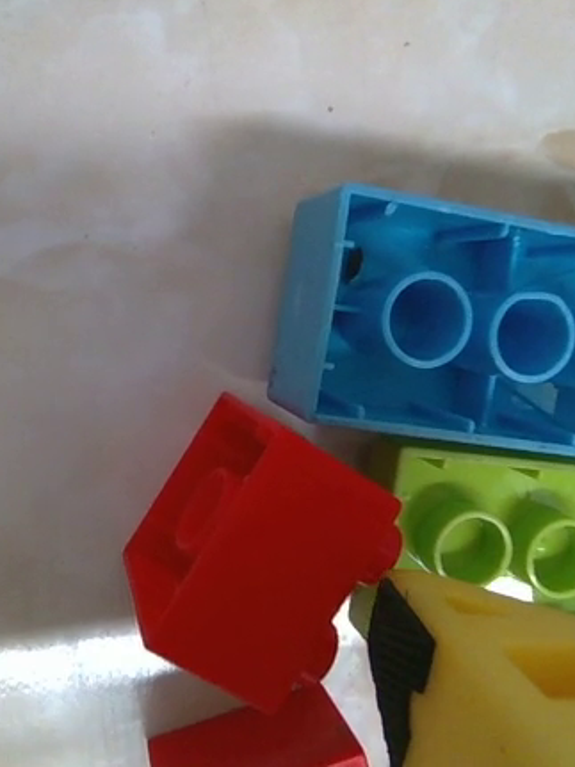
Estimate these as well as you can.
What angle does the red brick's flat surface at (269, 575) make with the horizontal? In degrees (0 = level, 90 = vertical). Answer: 4°.
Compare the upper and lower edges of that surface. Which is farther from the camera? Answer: Lower.
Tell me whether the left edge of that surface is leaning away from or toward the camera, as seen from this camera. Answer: Toward.
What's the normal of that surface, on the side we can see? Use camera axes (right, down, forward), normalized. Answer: x=0.23, y=0.11, z=-0.97
